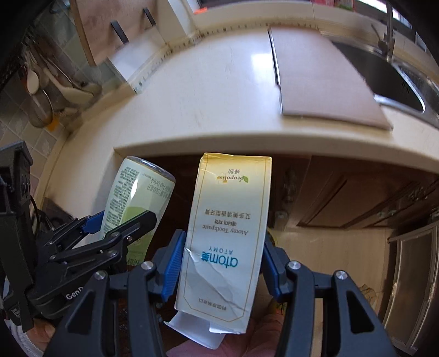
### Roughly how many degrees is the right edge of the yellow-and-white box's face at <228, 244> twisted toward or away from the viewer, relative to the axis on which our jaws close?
Toward by 19 deg.

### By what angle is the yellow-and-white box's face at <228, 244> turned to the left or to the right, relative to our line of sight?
Left by 16 deg.

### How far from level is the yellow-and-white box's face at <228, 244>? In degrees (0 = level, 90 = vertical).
5 deg.

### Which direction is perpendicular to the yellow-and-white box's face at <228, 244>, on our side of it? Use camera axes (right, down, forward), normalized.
x=-0.33, y=-0.34, z=-0.88

